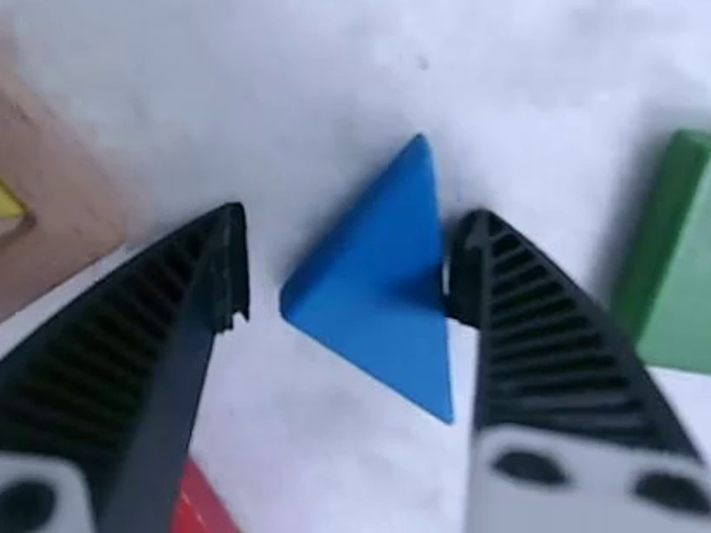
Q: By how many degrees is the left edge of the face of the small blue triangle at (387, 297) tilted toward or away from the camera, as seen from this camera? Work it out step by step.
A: Normal (right, down, forward): [0.11, 0.54, -0.84]
Result: toward by 10 deg
